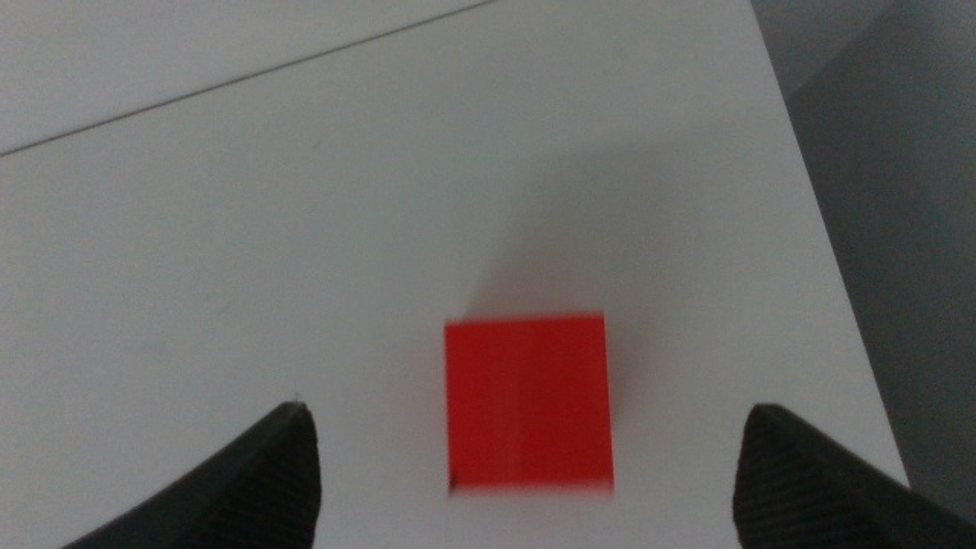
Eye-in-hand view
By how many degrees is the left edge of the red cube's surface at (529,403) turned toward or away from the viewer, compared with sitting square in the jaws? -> Away from the viewer by 4 deg.
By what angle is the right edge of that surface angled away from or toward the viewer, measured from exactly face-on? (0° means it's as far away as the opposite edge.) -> 0 deg.
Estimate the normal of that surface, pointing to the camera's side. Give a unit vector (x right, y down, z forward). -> x=-0.07, y=-0.10, z=-0.99
